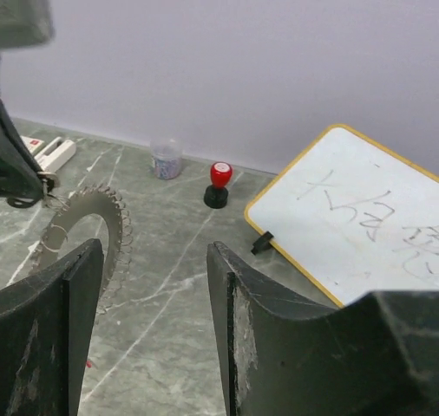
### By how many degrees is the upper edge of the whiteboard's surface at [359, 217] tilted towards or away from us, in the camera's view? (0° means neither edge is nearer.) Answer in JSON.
{"direction": "away", "degrees": 20}

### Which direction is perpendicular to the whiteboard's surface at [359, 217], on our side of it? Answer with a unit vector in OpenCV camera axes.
[-0.28, -0.36, -0.89]

